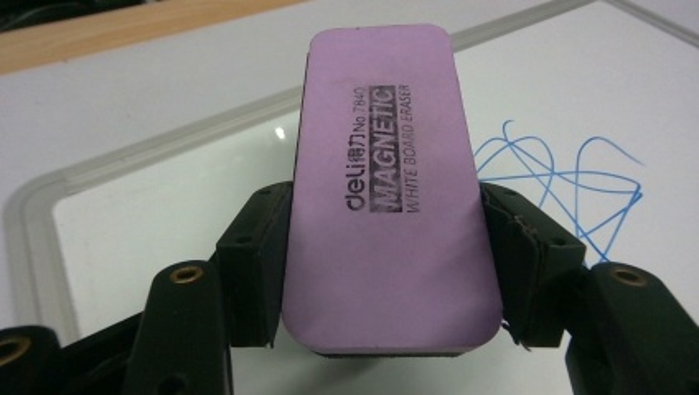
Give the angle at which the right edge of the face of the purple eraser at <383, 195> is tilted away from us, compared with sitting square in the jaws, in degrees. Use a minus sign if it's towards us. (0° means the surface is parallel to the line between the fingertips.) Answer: -2
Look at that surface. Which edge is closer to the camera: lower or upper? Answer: lower
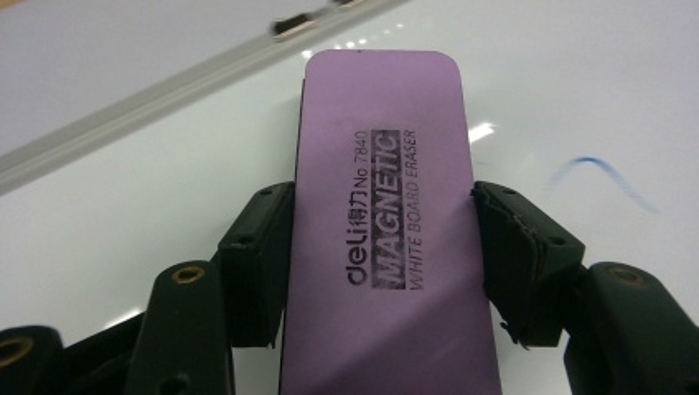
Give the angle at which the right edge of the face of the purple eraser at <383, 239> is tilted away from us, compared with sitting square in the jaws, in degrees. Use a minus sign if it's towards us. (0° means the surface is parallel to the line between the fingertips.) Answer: 2
